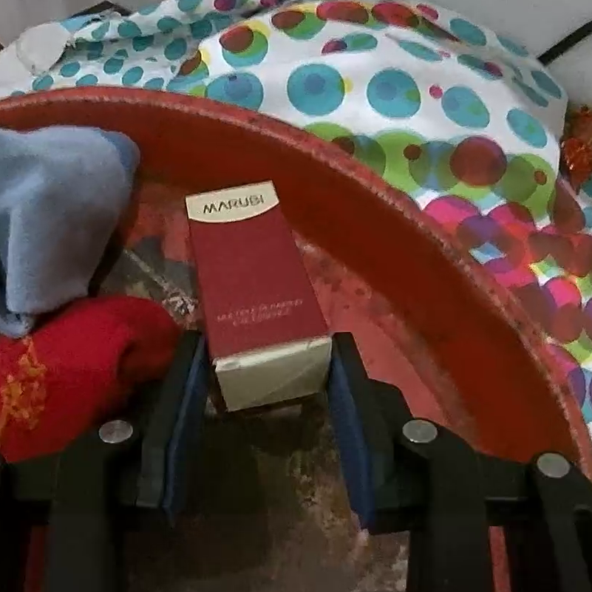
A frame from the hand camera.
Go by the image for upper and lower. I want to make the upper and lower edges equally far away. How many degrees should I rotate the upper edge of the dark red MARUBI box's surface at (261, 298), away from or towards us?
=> Turn it 42° towards us
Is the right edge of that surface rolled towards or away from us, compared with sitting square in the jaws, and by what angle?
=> 2° towards
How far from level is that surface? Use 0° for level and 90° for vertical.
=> 20°
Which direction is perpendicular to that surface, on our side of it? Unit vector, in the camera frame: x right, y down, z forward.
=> x=0.01, y=-0.67, z=-0.74
